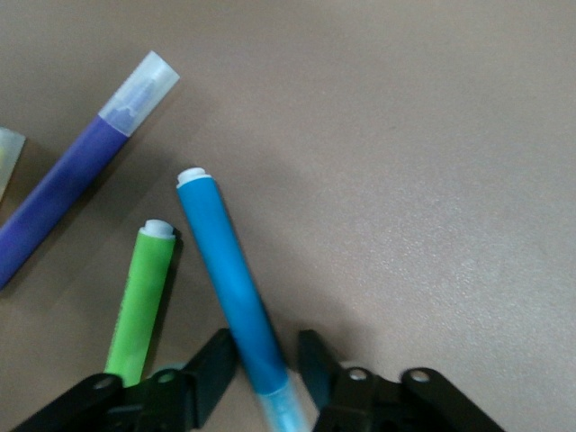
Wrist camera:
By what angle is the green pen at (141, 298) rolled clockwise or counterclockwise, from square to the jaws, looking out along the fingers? CW by 15°.
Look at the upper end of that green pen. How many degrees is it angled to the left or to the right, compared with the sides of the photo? Right by 14°.
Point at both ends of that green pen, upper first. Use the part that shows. (160, 220) and (120, 386)
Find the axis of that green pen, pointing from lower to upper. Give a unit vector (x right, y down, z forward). x=0.24, y=-0.97, z=0.01
